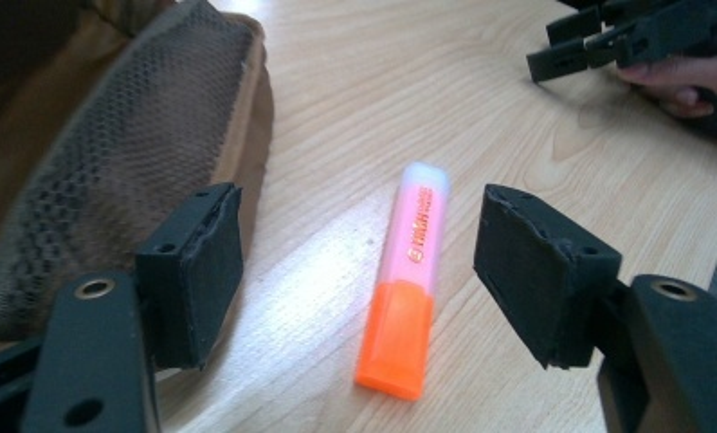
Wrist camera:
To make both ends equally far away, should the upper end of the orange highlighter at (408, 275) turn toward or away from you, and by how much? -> Turn it toward me by 38°.
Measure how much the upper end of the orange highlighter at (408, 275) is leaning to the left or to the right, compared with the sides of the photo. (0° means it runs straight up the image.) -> Right by 10°.
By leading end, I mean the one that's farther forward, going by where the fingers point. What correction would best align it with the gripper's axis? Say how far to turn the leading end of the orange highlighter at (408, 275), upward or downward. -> Turn it down by 31°.
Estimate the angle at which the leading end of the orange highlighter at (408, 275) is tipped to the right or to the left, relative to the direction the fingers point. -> Right by 17°.
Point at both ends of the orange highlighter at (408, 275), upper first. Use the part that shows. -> (427, 164) and (388, 393)
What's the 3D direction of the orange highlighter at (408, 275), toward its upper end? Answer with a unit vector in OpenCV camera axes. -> x=0.22, y=-0.72, z=0.66
